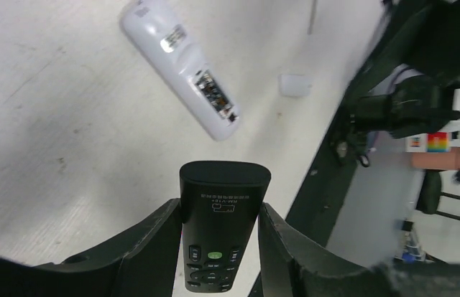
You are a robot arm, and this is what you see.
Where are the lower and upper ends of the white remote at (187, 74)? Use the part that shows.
(231, 135) and (136, 3)
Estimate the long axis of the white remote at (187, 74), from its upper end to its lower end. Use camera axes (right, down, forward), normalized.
(0.51, 0.68, 0.53)
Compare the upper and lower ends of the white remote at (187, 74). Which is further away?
lower
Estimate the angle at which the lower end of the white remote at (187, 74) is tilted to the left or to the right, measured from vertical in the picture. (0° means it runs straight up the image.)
right by 36°
